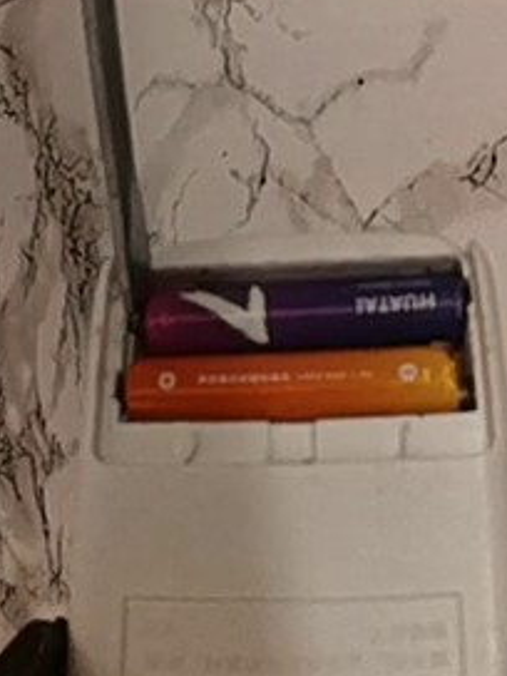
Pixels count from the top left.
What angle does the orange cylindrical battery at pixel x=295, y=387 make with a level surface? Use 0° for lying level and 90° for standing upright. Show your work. Ends: left x=127, y=392; right x=462, y=377
Axis, right to left (right, down, forward): (-0.99, 0.05, 0.12)
Up: (-0.37, -0.22, -0.90)
Result: 14°
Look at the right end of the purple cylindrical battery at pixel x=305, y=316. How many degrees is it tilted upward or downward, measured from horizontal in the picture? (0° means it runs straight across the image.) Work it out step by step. Ends: right x=466, y=311; left x=144, y=319
Result: 1° up
